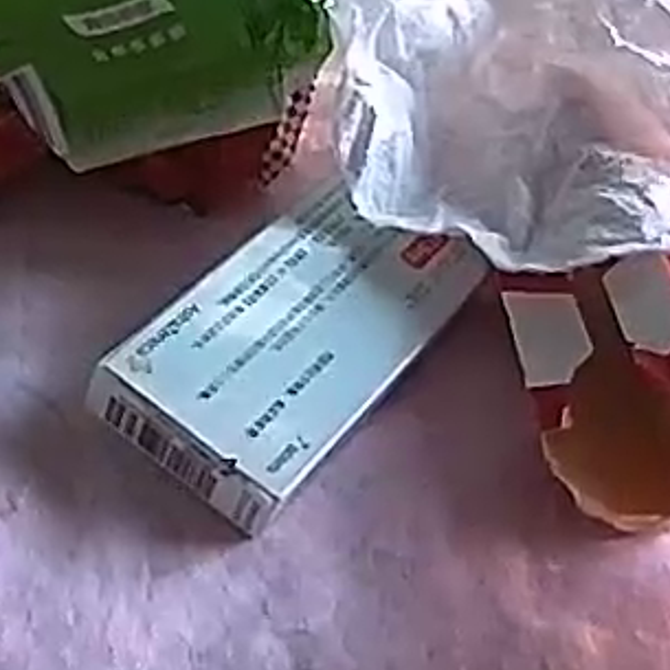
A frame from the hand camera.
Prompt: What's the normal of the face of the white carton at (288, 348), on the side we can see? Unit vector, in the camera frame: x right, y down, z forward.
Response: [0.33, -0.64, -0.69]

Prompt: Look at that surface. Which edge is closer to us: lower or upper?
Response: the lower edge

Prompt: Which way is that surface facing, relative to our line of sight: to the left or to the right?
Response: to the right

